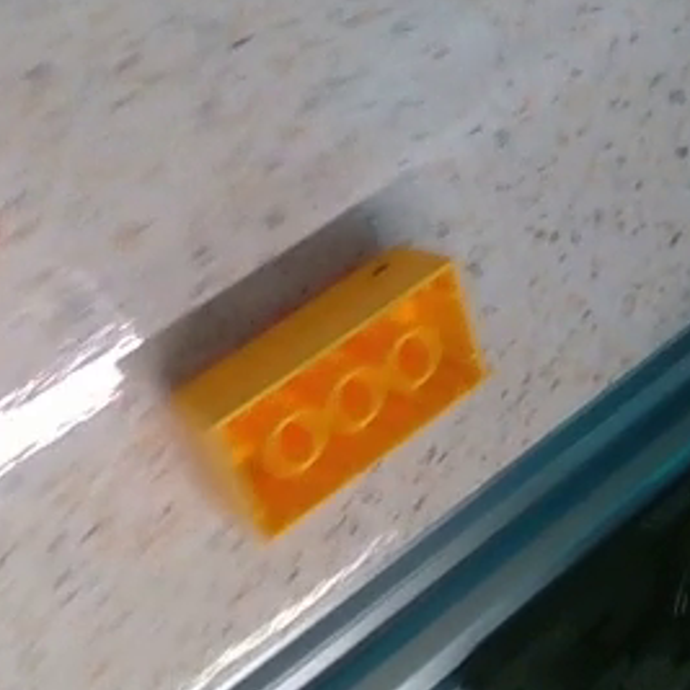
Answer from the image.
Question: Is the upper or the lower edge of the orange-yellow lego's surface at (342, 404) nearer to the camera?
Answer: the upper edge

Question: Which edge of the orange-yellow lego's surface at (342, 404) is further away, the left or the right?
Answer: the right edge

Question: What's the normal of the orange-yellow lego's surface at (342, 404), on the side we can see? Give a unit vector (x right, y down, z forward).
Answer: (0.58, 0.24, -0.78)

